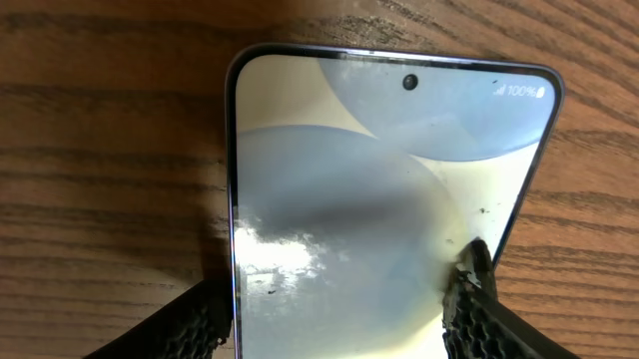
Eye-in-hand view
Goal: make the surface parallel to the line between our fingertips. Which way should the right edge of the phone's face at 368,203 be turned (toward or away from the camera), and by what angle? Turn it toward the camera by 8 degrees
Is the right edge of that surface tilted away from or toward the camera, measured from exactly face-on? Away
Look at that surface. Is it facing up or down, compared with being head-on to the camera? Down
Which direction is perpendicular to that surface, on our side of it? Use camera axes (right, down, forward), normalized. x=0.13, y=0.41, z=-0.91
